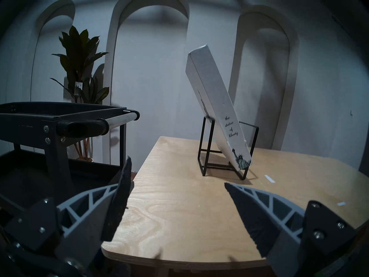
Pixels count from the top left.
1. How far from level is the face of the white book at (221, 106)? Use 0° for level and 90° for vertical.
89°
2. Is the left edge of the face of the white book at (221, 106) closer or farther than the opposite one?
closer
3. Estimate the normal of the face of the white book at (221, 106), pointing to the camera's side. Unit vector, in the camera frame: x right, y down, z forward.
[0.08, 0.26, -0.96]
